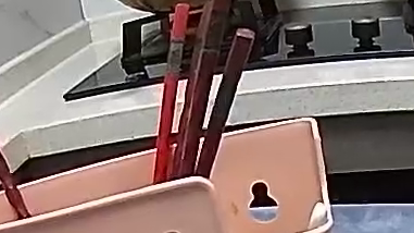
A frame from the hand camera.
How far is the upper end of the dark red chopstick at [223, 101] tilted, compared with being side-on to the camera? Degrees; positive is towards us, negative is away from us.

31

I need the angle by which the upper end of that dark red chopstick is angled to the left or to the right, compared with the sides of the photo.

17 deg to the right

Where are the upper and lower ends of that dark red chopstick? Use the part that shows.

[246, 28] and [201, 175]

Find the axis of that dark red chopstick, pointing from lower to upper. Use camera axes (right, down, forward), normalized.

(0.22, -0.82, -0.53)

